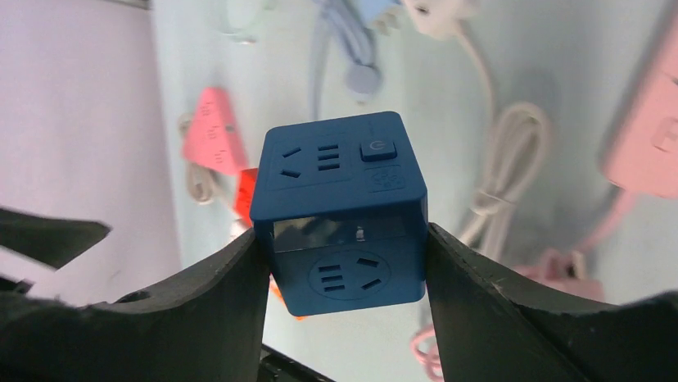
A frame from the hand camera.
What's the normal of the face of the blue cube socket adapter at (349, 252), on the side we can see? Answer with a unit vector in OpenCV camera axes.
x=0.03, y=0.57, z=-0.82
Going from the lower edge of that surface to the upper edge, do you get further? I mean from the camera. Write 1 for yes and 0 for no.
0
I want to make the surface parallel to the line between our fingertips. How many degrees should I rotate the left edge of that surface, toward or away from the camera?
Turn it away from the camera by 3 degrees
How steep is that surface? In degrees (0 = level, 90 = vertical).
50 degrees
